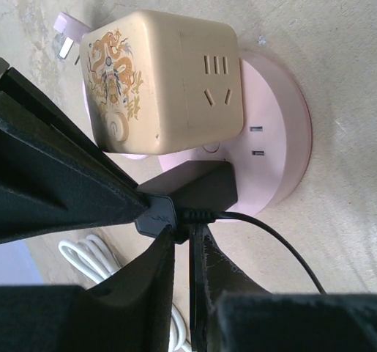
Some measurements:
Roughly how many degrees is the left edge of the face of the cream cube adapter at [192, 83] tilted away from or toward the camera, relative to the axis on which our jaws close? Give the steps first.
Normal (right, down, forward): [0.68, 0.08, -0.73]
Line between the fingertips: [1.00, 0.01, -0.04]
Result: 45 deg toward the camera.
